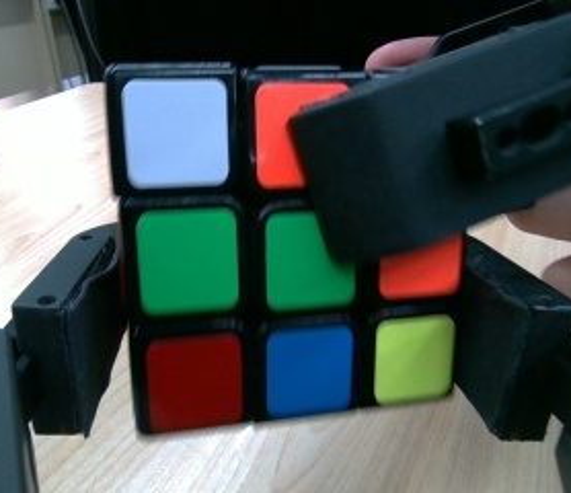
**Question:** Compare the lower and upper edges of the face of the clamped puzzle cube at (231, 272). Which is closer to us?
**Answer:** the upper edge

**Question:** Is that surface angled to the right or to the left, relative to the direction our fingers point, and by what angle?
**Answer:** to the right by 7 deg

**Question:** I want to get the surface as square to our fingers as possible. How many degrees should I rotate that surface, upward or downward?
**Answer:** turn it downward by 5 deg

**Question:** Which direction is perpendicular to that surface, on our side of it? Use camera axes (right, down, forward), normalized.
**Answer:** x=0.25, y=0.21, z=-0.94

